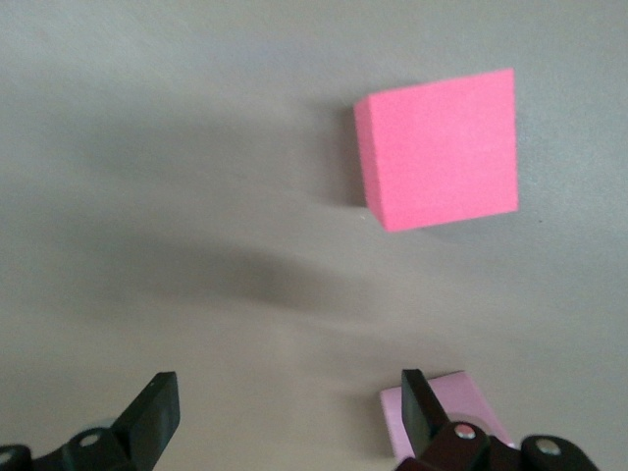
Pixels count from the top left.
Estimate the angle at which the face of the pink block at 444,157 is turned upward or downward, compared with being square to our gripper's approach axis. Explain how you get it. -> Normal (right, down, forward): (-0.04, 0.24, -0.97)
Fingers: (0.00, -0.11, 0.99)
Result: 7 degrees downward
